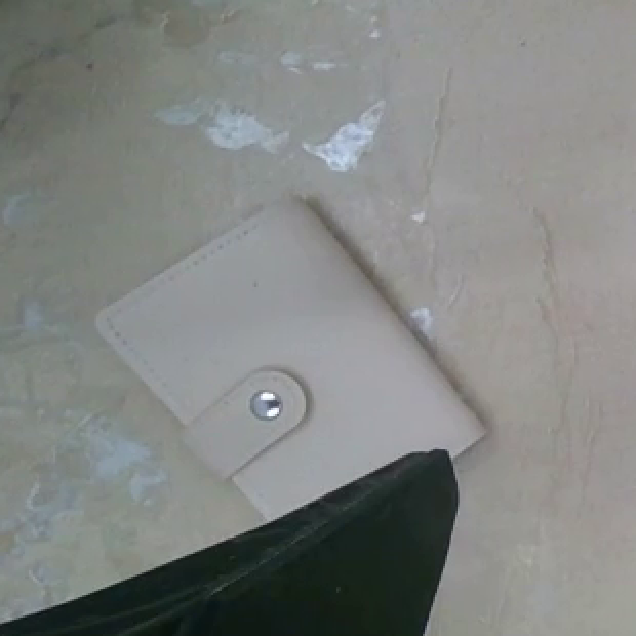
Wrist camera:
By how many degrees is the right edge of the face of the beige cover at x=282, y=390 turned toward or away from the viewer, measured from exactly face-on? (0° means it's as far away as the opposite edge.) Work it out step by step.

Normal (right, down, forward): (-0.02, 0.00, -1.00)
Result: Toward by 3°

